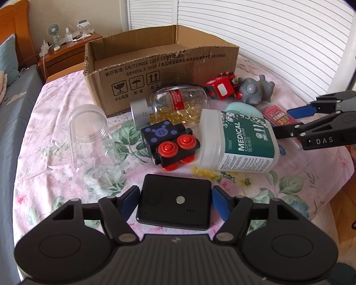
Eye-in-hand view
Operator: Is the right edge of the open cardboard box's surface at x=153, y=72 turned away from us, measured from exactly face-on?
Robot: Yes.
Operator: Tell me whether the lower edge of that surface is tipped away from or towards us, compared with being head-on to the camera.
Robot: Away from us.
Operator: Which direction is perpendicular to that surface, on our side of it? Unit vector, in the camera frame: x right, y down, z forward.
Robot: x=0.48, y=0.68, z=-0.56
